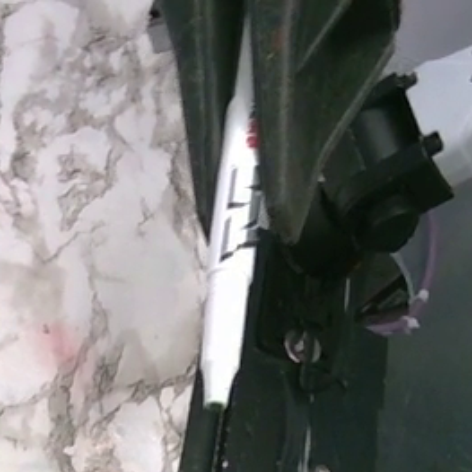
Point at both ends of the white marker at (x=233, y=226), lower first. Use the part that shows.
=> (x=219, y=406) and (x=248, y=18)
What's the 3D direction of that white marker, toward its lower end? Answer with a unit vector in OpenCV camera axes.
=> x=-0.05, y=0.86, z=-0.50
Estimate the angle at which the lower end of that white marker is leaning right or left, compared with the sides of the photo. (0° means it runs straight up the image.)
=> 4 degrees left.
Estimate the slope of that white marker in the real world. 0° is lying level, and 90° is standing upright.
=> 8 degrees.
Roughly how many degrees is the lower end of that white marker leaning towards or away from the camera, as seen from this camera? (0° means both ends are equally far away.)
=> 33 degrees towards the camera.
